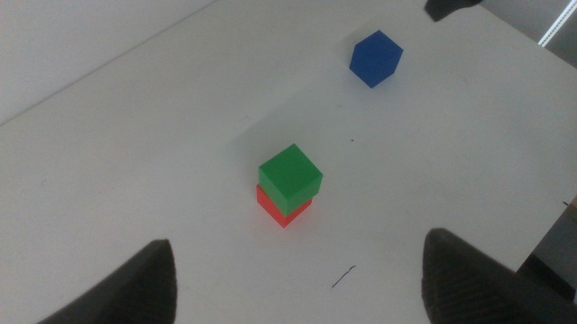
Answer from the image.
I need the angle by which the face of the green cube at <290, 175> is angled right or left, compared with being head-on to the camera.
1° right
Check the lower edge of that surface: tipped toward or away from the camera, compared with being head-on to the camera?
toward the camera
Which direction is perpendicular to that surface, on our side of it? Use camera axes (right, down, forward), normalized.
(0.01, -0.42, -0.91)
